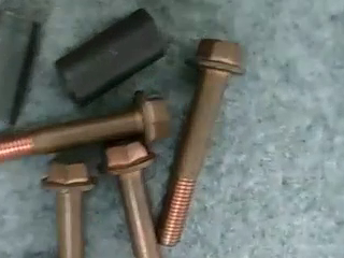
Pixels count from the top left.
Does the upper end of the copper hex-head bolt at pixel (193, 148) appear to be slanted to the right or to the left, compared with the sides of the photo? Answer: right
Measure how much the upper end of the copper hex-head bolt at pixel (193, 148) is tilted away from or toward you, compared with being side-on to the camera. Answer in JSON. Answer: {"direction": "toward", "degrees": 6}
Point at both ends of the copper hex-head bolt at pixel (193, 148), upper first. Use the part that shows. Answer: (224, 41) and (164, 245)
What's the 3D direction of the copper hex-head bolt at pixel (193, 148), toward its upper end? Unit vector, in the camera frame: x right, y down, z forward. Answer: (0.25, -0.97, -0.07)
